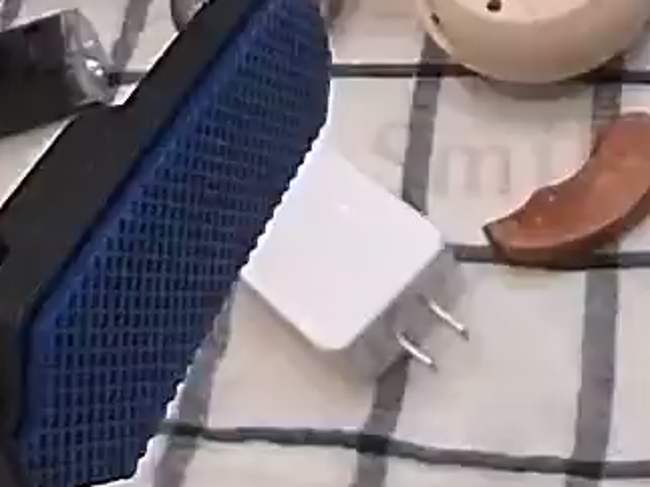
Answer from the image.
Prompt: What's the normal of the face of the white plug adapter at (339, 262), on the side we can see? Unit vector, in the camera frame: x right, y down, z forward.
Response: (-0.30, -0.46, -0.84)

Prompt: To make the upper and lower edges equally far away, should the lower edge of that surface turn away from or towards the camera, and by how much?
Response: turn it 28 degrees away from the camera

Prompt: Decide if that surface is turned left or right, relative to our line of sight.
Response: left

